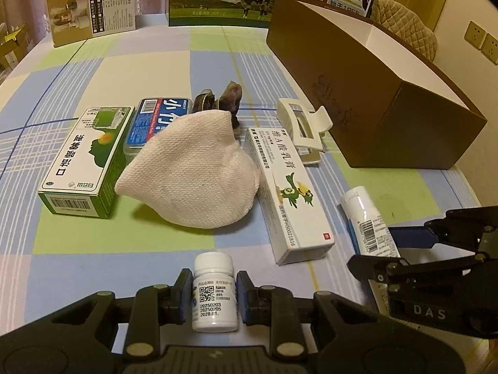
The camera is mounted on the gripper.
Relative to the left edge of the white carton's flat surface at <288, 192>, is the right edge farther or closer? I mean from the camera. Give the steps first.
Normal (right, down, forward): [0.19, -0.63, -0.75]
Result: farther
